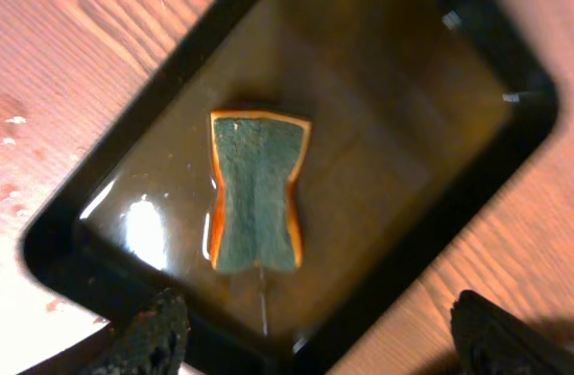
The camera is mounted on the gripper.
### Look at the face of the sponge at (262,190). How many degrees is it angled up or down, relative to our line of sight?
down by 16 degrees

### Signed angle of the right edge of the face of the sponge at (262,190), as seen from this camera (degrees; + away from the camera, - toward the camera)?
1

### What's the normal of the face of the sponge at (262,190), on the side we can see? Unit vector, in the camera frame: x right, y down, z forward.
[0.08, 0.26, -0.96]

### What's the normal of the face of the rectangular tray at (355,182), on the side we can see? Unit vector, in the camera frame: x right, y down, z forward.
[0.09, 0.26, -0.96]

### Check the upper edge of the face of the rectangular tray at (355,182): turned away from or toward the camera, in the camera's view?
toward the camera

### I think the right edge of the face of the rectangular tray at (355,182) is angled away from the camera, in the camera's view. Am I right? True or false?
true

